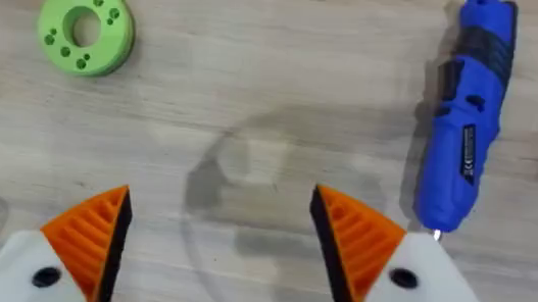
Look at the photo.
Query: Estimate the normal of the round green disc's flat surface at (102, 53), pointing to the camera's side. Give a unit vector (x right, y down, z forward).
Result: [0.06, 0.04, -1.00]
